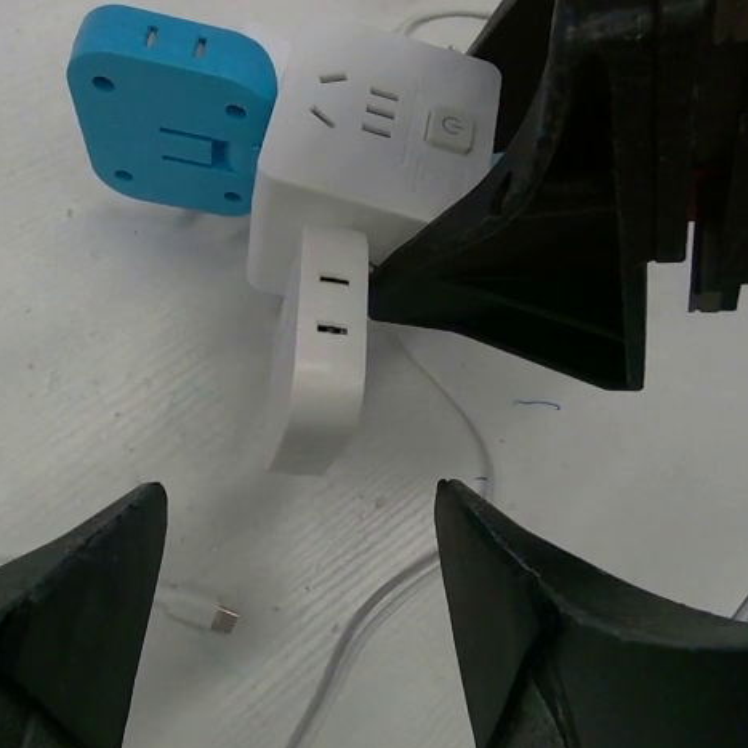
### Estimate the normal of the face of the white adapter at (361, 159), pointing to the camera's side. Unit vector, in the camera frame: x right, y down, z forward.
[0.22, -0.32, -0.92]

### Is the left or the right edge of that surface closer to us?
left

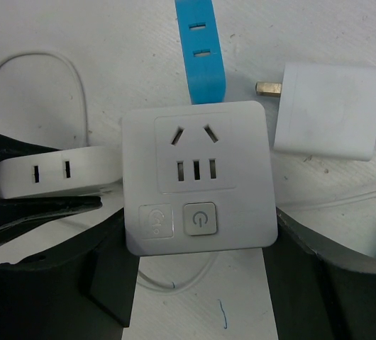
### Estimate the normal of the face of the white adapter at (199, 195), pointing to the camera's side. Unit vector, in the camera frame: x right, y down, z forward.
[-0.07, -0.11, -0.99]

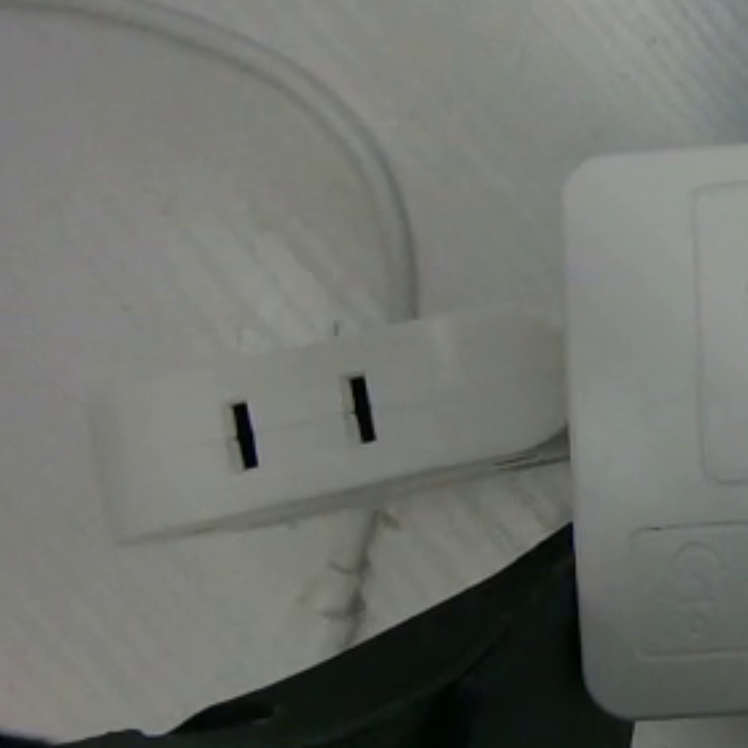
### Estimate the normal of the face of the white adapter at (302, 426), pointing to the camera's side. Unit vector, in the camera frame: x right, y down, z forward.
[-0.40, 0.00, -0.92]

